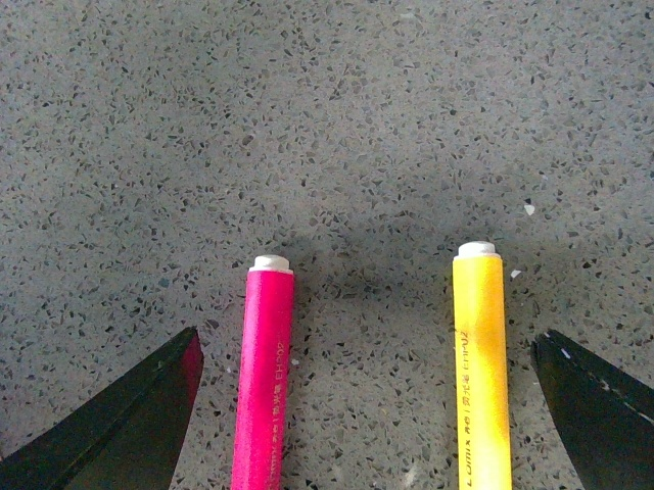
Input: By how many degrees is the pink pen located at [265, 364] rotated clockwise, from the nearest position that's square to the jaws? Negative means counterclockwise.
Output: 1
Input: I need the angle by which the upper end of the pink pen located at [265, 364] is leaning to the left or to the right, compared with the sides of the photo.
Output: right by 3 degrees
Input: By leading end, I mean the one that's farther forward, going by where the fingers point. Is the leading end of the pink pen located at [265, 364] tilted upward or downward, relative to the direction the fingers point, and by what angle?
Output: up by 50 degrees
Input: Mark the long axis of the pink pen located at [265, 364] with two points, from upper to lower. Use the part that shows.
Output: [270, 255] and [259, 489]
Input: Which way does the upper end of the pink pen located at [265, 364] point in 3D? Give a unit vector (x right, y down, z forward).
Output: (0.03, -0.98, 0.18)
